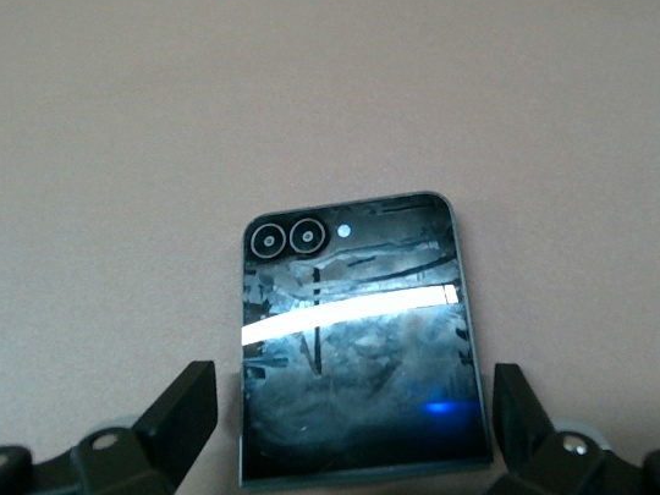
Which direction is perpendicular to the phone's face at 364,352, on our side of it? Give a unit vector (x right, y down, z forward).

(-0.24, -0.26, -0.94)

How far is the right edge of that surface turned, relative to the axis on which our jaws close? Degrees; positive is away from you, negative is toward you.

-7

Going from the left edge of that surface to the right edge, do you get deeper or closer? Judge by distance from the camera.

closer

